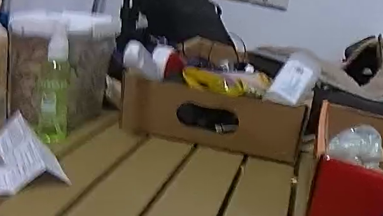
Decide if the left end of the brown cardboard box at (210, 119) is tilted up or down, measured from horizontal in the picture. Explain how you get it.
Ends: left (119, 102); right (301, 138)
Result: up
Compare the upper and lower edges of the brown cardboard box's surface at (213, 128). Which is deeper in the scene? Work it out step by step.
Normal (right, down, forward): (-0.25, 0.26, -0.93)
Result: lower
